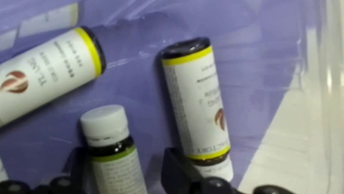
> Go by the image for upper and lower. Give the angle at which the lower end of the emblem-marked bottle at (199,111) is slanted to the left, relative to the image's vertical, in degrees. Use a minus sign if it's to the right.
-12
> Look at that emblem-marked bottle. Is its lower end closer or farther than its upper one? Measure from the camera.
Farther
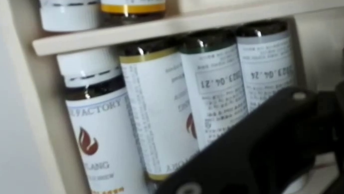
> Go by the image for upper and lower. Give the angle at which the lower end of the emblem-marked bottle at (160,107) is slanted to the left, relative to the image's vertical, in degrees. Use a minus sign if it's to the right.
-9
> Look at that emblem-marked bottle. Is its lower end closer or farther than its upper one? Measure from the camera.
Farther
